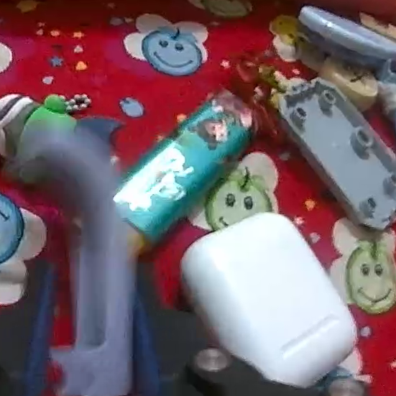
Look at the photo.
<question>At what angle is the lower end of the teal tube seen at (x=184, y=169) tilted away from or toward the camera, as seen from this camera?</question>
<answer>35° toward</answer>
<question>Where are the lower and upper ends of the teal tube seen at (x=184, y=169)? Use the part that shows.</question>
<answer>(x=124, y=233) and (x=243, y=103)</answer>
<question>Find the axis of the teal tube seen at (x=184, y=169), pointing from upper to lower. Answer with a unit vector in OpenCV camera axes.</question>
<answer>x=-0.55, y=0.64, z=-0.53</answer>
